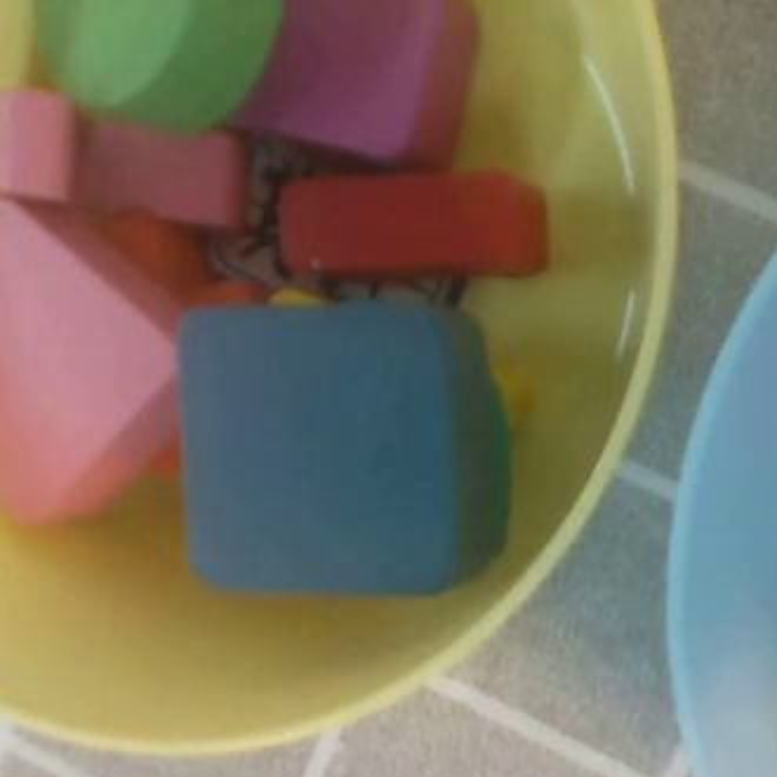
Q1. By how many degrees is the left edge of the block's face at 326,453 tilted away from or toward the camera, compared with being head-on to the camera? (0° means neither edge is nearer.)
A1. Away by 28 degrees.

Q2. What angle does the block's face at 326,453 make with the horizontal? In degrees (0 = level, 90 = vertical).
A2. 1 degree.

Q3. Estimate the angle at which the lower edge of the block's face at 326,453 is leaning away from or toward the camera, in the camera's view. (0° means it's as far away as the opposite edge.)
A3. 0 degrees.

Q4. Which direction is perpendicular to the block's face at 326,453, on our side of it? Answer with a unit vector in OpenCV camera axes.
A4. x=-0.43, y=-0.04, z=-0.90

